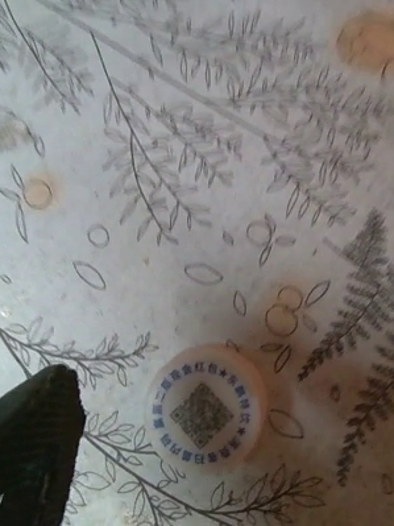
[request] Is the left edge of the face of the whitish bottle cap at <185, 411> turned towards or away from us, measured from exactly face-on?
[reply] Away from us.
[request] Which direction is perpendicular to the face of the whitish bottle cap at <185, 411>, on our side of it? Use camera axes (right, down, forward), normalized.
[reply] x=-0.15, y=-0.08, z=-0.99
